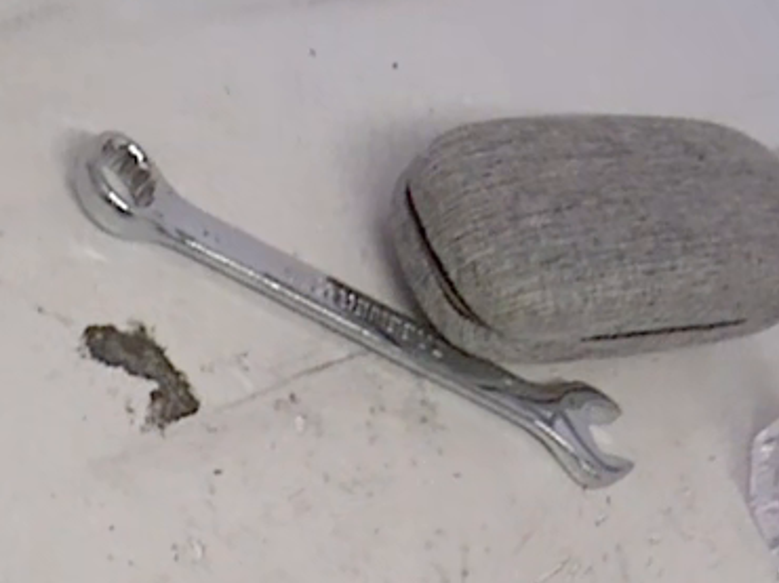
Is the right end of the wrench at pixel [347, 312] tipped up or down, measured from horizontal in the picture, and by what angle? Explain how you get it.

Ends: right [634, 462]; left [64, 165]
Result: Down by 28°.

